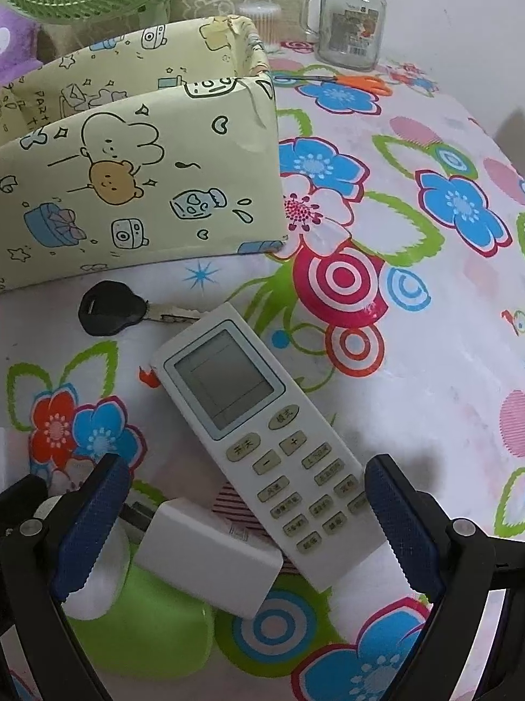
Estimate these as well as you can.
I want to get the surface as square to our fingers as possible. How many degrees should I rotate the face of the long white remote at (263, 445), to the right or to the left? turn it right by 4 degrees
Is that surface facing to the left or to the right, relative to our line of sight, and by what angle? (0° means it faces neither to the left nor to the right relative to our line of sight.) left by 1 degree
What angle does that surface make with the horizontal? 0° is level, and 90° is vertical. 1 degree
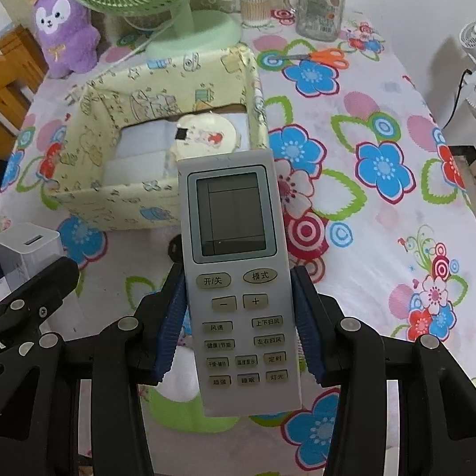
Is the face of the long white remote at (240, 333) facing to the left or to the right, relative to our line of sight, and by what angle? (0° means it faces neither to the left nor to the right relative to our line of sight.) left by 4 degrees
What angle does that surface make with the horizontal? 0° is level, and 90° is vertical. 15 degrees
